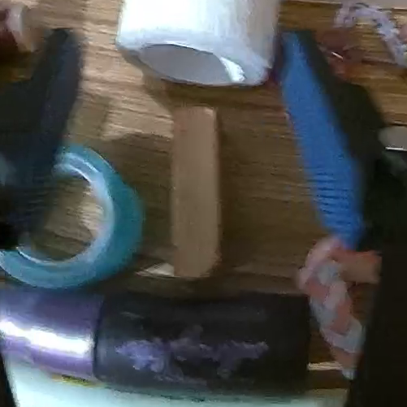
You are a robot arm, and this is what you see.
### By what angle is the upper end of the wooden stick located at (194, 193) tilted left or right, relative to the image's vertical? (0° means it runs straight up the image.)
Right by 1°

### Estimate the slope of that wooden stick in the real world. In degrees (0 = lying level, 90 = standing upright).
2°

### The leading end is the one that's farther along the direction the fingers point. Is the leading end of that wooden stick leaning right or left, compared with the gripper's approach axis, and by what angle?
Right by 1°

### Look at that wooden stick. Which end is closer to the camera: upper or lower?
Lower

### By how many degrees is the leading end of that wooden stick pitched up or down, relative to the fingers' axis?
Up by 35°

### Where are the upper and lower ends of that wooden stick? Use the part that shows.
(195, 106) and (193, 279)

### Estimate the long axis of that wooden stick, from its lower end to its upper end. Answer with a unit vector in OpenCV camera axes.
[0.00, -0.99, 0.13]

